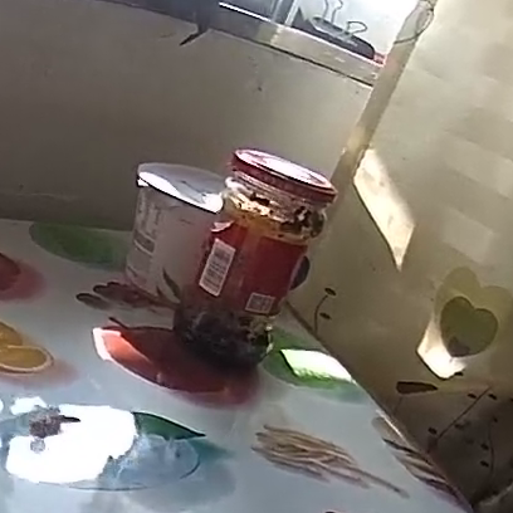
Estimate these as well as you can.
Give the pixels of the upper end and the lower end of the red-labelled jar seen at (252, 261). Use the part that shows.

(293, 162) and (211, 361)

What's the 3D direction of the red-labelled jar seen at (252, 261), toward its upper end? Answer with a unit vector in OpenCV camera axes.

x=0.37, y=-0.89, z=-0.27

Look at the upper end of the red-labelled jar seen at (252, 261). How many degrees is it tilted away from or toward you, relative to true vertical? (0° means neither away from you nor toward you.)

Away from me by 1 degree

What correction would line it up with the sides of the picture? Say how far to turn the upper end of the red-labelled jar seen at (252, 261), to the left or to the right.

Turn it to the left by 22 degrees

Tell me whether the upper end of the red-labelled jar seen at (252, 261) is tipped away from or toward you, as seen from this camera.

Toward me

